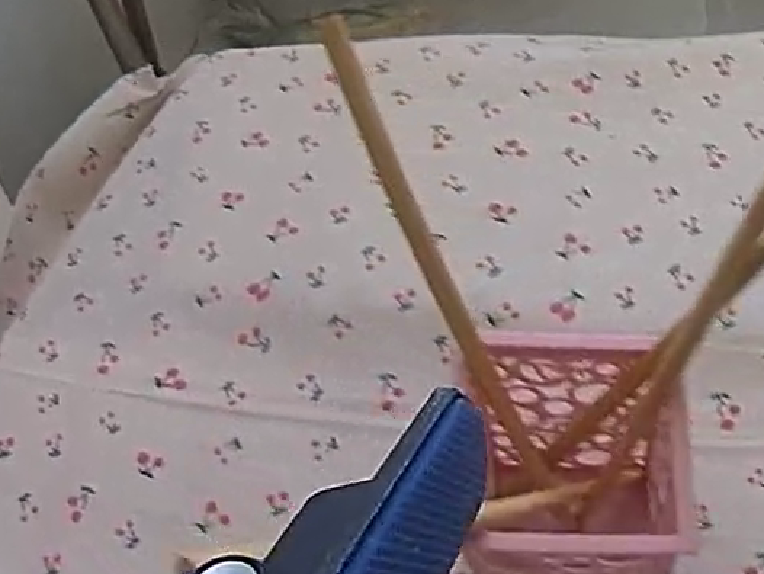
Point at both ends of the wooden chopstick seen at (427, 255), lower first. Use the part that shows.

(547, 487) and (327, 15)

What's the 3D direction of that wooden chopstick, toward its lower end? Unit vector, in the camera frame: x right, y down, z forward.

[0.43, 0.85, 0.29]

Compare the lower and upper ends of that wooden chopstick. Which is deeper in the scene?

the lower end

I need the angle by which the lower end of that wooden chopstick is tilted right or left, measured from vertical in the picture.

25 degrees right

